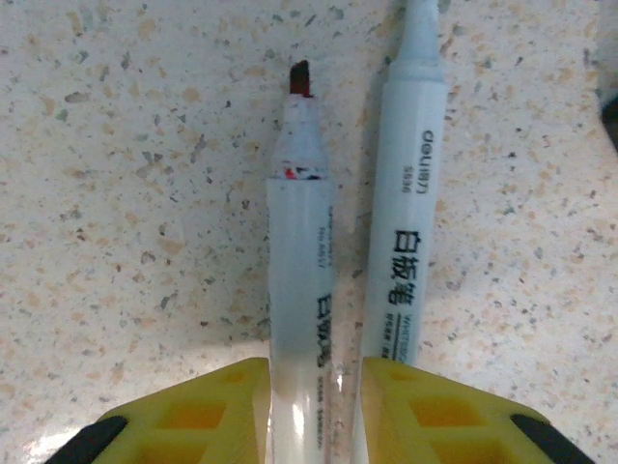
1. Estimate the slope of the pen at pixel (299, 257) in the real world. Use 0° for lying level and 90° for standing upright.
4°
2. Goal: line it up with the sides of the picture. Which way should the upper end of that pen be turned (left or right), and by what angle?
0°
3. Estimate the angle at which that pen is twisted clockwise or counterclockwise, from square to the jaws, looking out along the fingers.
1° clockwise
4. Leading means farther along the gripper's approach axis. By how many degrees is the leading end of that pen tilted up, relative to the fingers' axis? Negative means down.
73
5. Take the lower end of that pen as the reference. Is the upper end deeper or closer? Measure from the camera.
Closer
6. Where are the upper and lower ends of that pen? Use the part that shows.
(298, 61) and (299, 463)
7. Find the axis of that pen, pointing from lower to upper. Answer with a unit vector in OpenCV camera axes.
[0.00, -0.99, -0.15]
